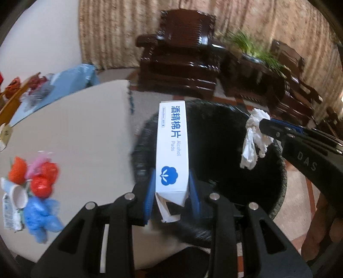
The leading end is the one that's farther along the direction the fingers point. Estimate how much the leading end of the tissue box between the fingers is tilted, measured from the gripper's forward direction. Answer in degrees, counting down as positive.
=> -54
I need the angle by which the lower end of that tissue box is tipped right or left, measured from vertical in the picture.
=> 1 degree left.
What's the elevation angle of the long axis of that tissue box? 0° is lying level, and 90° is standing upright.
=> 19 degrees.
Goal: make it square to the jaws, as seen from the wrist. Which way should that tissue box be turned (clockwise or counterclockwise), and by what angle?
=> Turn it 1 degree counterclockwise.
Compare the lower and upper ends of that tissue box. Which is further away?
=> Upper.
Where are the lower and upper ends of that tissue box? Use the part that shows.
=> column 170, row 222 and column 172, row 100
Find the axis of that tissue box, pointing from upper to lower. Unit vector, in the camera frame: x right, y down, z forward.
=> x=-0.02, y=0.93, z=-0.36
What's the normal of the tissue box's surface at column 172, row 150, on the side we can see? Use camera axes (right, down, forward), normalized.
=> x=-0.04, y=-0.39, z=-0.92
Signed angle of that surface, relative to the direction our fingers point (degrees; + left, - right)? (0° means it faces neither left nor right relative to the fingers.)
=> 4
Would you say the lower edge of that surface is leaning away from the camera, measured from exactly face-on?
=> No.
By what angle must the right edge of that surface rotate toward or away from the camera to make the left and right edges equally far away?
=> Turn it 2 degrees away from the camera.
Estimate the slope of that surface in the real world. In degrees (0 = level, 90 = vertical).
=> 19 degrees.
